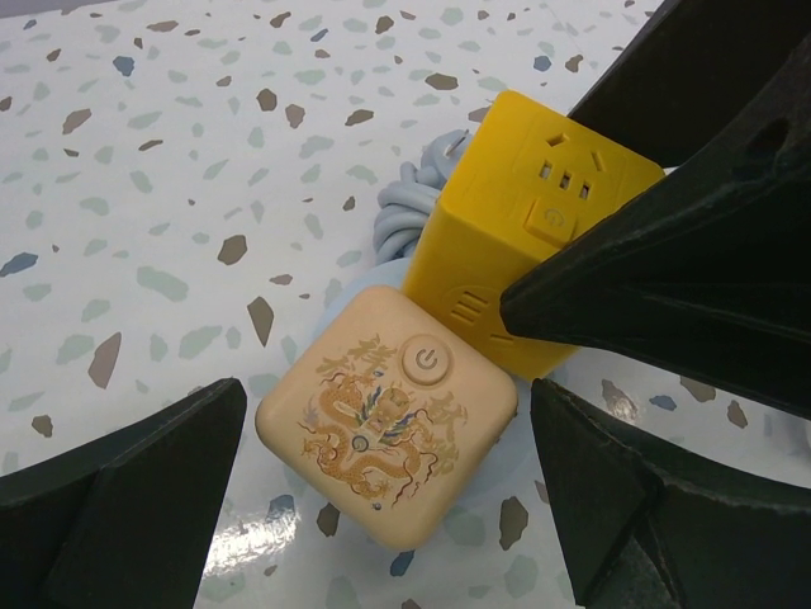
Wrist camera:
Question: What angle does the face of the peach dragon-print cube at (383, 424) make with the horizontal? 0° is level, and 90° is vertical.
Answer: 8°

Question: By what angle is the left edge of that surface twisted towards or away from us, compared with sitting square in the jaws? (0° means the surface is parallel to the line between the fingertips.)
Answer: towards by 1°

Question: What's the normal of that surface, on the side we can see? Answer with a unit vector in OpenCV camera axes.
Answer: (0.02, -0.33, -0.94)

